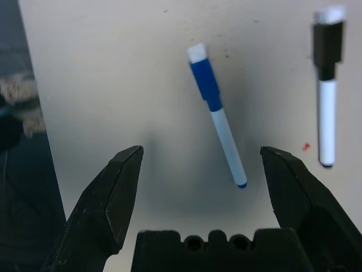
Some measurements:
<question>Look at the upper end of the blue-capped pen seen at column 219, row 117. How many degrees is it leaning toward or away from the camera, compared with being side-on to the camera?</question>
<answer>Toward by 28°.</answer>
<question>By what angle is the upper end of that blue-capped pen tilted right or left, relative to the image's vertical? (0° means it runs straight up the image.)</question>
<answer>Left by 19°.</answer>
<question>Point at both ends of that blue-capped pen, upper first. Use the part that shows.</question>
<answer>column 193, row 46 and column 243, row 188</answer>
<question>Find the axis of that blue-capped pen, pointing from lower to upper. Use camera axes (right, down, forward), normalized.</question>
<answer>[-0.37, -0.82, -0.44]</answer>
